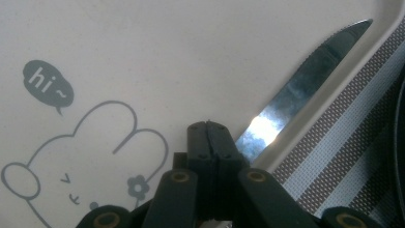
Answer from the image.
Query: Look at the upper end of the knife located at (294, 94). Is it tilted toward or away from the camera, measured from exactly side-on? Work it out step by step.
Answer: Ends: upper (363, 16); lower (242, 155)
Axis, lower to upper (right, down, forward): [0.67, -0.72, 0.18]
Result: away
